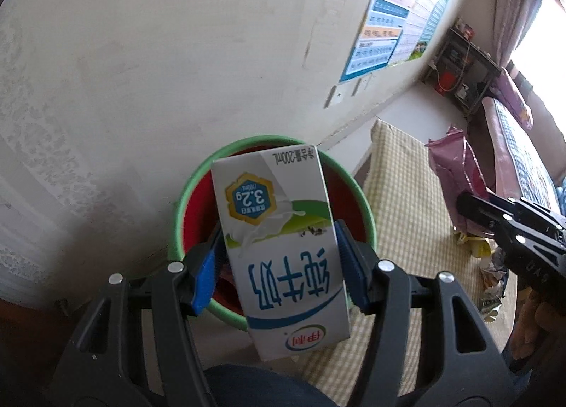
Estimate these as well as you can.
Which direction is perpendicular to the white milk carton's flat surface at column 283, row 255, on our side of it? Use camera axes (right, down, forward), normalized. x=0.13, y=-0.04, z=-0.99
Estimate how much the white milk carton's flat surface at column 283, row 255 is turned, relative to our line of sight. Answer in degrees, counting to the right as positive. 8
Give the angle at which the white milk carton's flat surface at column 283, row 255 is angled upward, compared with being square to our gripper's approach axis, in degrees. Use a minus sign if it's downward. 27
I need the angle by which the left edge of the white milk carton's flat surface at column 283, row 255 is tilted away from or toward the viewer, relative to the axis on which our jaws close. Toward the viewer by 6 deg
